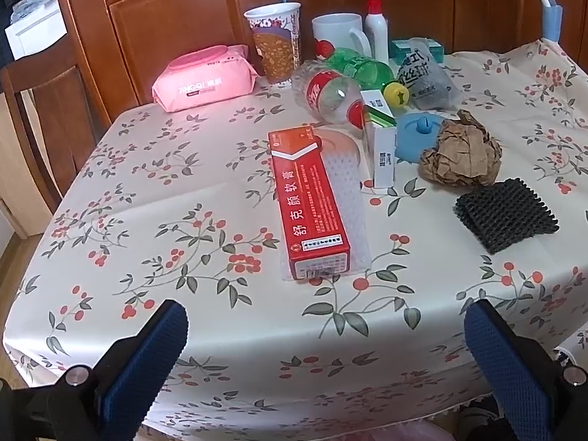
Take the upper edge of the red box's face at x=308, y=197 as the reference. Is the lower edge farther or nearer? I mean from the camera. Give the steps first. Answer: Normal (right, down, forward): x=-0.09, y=-0.62, z=-0.78
Result: nearer
